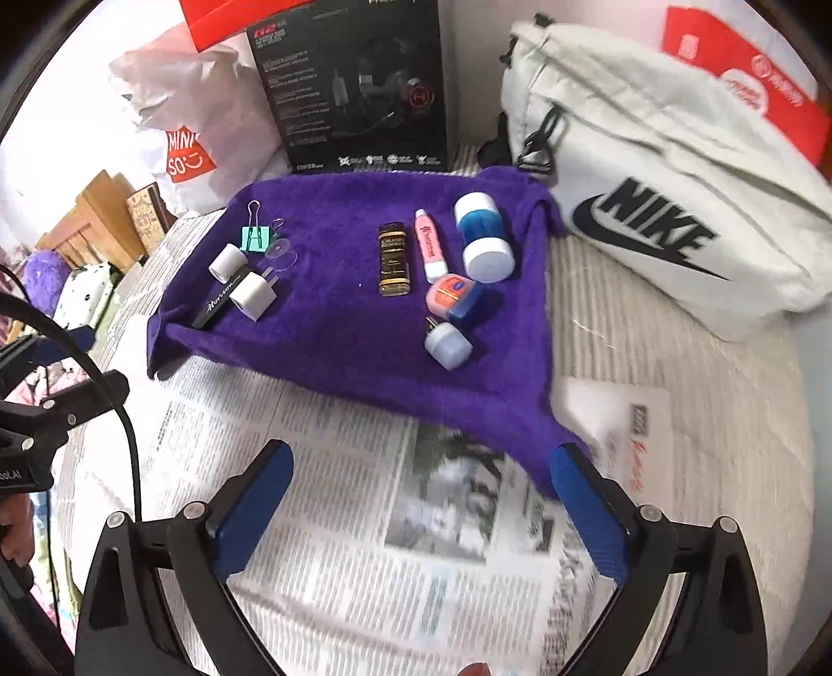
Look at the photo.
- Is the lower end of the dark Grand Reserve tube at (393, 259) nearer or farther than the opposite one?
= nearer
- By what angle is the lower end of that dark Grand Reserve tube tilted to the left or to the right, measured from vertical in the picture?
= right by 1 degree
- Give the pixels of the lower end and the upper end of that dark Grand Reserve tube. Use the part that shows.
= (394, 297) and (393, 222)
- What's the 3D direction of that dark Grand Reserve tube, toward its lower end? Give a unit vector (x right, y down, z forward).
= (0.06, 0.86, -0.51)
